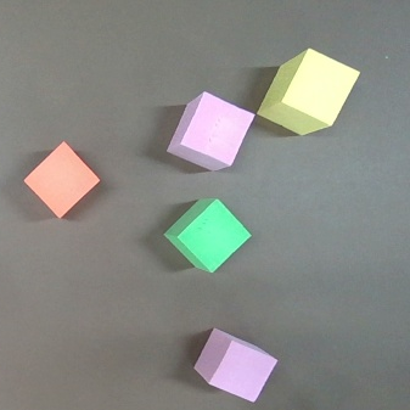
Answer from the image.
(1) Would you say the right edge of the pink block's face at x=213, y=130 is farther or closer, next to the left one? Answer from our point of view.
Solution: farther
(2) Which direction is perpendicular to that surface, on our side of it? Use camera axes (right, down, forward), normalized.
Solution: x=0.32, y=-0.02, z=-0.95
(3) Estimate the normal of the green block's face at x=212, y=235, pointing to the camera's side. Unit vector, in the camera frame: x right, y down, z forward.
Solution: x=0.33, y=-0.02, z=-0.95
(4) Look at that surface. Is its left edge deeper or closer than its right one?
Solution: closer
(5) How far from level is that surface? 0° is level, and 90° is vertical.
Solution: 0 degrees
